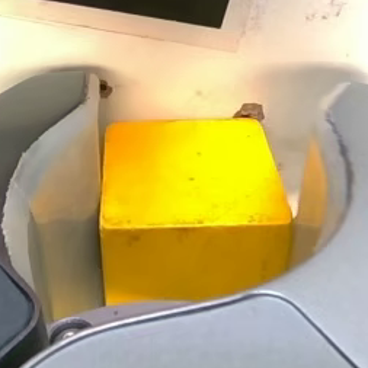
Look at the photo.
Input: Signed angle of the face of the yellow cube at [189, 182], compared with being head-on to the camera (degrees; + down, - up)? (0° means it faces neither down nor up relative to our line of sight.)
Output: -46
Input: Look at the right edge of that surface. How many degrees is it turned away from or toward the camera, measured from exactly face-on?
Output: 5 degrees away.
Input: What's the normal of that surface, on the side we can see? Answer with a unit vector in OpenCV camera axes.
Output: (0.05, -0.72, -0.70)
